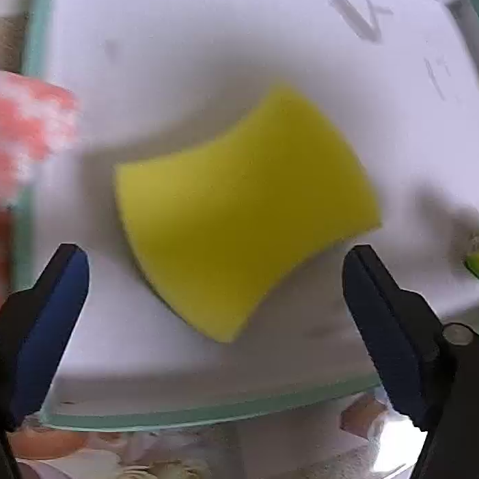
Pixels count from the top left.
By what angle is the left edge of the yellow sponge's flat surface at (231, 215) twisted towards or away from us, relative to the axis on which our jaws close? 7 degrees towards
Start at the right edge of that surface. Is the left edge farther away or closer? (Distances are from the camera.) Closer
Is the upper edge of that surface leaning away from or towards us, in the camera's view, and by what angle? 8 degrees away
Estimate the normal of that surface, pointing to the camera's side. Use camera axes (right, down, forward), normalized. (0.20, -0.09, -0.98)
